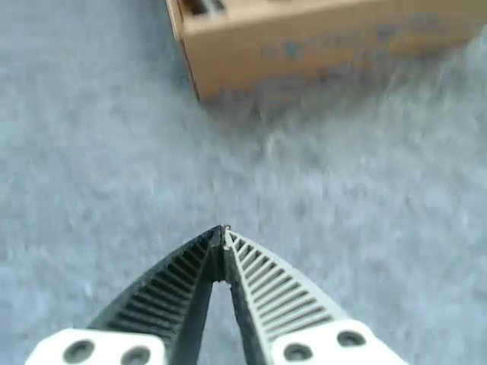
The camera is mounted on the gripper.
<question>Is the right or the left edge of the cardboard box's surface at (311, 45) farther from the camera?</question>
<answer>the right edge</answer>
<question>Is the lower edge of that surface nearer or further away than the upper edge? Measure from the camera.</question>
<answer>further away</answer>
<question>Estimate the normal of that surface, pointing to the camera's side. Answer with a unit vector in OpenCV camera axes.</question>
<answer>[0.20, 0.94, -0.28]</answer>
